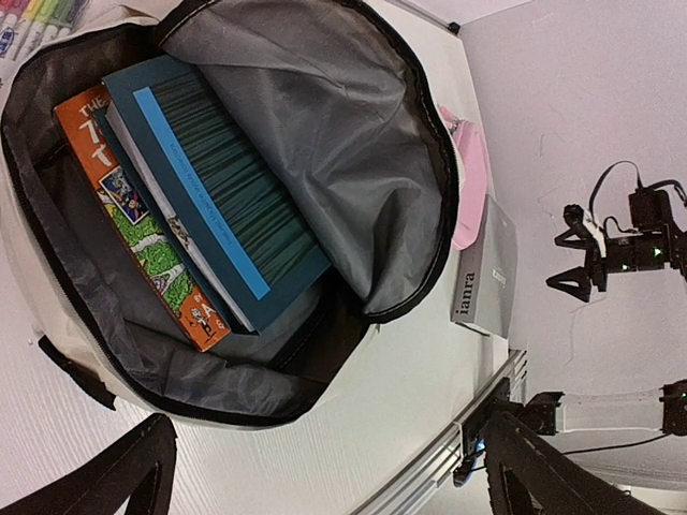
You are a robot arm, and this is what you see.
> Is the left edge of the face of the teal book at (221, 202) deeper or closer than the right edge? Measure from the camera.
closer
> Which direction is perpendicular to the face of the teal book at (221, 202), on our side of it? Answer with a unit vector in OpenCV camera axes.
(0.68, -0.09, -0.73)
